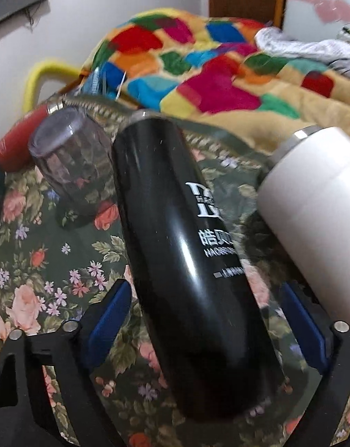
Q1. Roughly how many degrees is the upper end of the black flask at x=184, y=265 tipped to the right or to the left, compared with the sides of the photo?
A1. To the left by 17 degrees.

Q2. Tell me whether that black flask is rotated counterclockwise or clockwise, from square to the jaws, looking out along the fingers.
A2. Counterclockwise.

